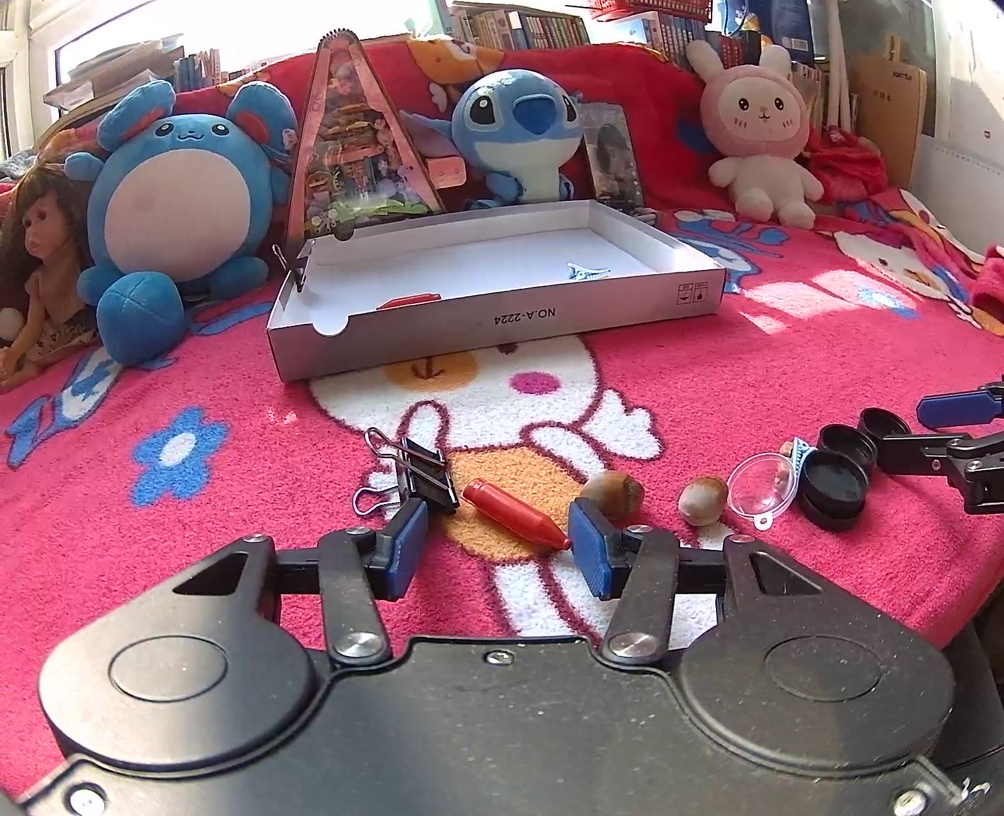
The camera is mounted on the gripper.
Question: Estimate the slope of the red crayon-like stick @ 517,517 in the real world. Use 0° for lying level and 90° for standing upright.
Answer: 8°

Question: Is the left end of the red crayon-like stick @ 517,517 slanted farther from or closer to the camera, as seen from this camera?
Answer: Farther

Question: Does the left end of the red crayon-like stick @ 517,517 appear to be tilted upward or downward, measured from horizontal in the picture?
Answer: Up

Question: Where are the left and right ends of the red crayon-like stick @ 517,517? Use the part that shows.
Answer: 466,485 and 568,547

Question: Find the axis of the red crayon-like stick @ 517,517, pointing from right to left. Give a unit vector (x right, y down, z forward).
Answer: [-0.81, -0.43, 0.39]

